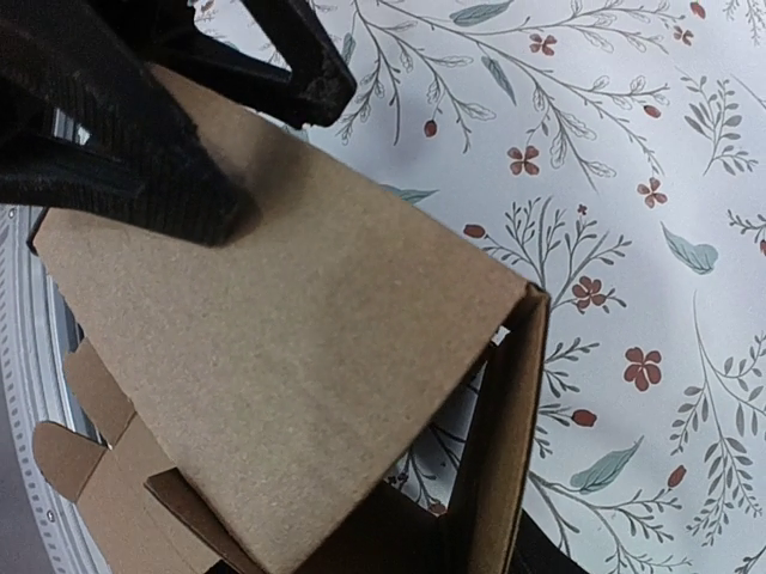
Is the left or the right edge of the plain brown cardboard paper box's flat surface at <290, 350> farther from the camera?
Left
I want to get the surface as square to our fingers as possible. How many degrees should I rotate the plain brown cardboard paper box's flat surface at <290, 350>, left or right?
Turn it right by 16 degrees
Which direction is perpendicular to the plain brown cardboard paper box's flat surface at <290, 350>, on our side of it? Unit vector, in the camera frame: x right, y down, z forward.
(-0.23, -0.19, -0.95)
